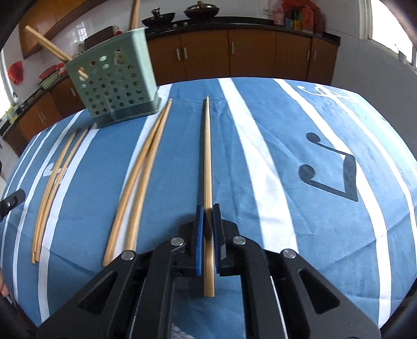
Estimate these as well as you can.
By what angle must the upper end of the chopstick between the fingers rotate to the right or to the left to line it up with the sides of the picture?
turn it 1 degree right
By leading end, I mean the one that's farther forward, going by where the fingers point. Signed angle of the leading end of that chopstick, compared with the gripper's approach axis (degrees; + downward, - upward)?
-37
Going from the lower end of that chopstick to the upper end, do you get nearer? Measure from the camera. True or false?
false
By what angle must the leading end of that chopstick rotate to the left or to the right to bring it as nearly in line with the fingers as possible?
turn it 1 degree right
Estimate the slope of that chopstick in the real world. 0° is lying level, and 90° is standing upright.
0 degrees
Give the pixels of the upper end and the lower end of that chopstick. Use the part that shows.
[207, 96] and [208, 297]
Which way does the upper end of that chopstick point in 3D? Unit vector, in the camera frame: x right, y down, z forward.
x=-0.01, y=-0.78, z=0.62
